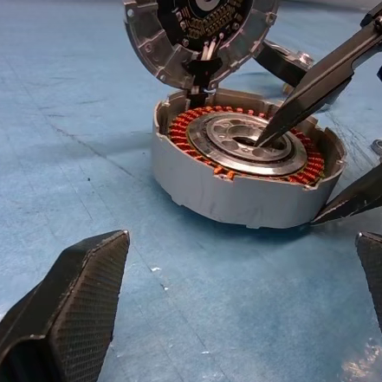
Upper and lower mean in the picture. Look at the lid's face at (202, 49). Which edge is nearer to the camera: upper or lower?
upper
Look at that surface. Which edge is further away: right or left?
right
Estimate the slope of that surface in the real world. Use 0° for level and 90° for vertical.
84°
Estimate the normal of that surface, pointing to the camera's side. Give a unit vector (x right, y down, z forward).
(0.45, 0.52, -0.73)
